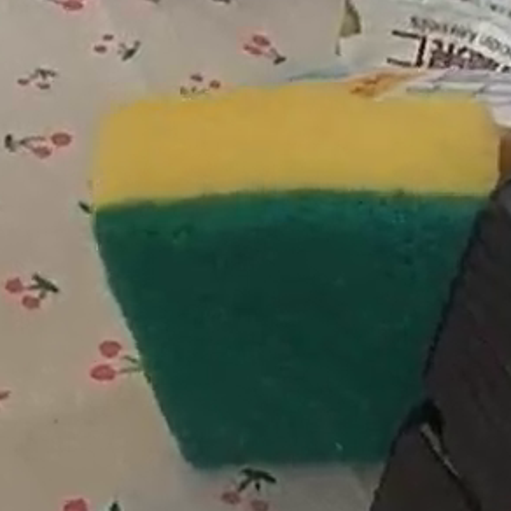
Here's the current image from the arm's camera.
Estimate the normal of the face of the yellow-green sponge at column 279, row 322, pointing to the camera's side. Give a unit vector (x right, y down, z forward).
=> x=0.00, y=0.81, z=-0.58
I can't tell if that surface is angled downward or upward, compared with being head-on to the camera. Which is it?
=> Downward
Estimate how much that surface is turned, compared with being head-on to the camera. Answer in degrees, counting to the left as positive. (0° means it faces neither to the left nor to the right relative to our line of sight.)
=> -1
